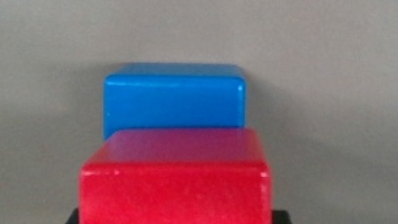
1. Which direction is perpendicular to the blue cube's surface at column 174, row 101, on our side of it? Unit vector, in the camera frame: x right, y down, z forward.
(-0.07, 0.18, -0.98)
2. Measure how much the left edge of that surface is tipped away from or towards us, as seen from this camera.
7 deg away
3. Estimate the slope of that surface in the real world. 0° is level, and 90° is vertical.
3 deg
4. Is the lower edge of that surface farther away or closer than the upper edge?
Farther away
